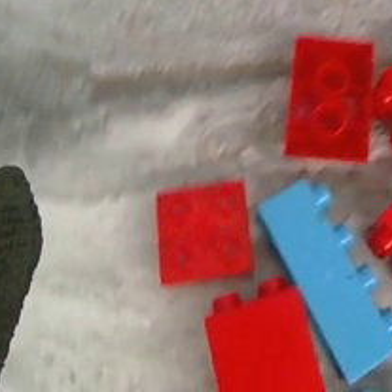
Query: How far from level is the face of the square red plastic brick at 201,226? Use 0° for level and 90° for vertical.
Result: 4 degrees
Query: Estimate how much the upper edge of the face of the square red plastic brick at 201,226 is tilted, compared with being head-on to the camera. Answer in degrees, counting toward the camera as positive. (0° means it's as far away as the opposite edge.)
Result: -3
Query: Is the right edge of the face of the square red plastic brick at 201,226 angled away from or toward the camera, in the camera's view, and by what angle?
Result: Toward the camera by 3 degrees
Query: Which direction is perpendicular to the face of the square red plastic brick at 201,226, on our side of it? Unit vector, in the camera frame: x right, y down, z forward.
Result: x=-0.06, y=-0.09, z=-0.99
